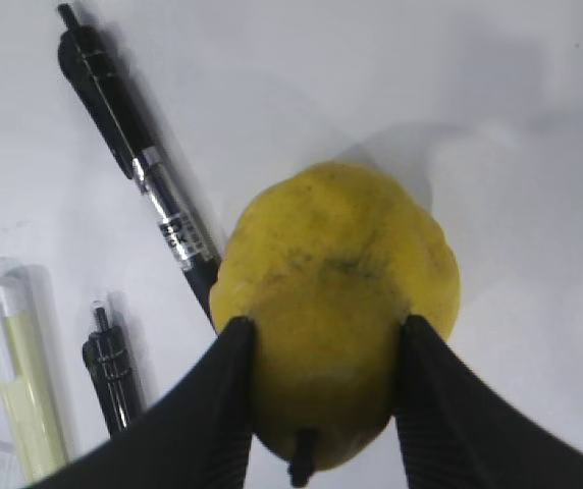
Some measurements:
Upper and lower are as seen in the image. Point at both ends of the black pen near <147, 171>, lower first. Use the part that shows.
<224, 310> and <56, 6>
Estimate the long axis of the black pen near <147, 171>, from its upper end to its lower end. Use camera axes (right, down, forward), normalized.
(0.45, 0.88, 0.15)
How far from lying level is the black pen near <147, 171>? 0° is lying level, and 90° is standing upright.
0°.
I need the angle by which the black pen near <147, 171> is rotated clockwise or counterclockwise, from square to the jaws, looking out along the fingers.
27° counterclockwise.
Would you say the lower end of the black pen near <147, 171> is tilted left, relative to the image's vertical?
No.
